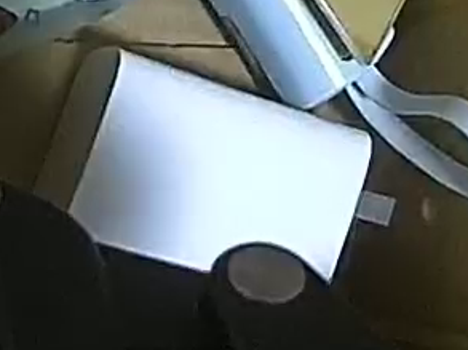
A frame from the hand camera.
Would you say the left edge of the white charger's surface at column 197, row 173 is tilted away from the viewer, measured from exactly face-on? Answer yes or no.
No.

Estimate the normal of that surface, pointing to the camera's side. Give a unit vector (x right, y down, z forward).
(0.40, 0.06, -0.91)

